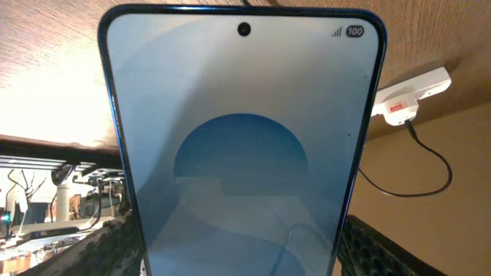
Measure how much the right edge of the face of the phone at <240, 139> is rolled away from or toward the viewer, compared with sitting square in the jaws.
Away from the viewer by 2°.
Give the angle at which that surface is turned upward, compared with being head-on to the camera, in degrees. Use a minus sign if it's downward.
-25
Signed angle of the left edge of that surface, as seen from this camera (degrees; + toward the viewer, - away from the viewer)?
1
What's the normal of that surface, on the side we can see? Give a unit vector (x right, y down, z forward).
(0.03, 0.41, -0.91)
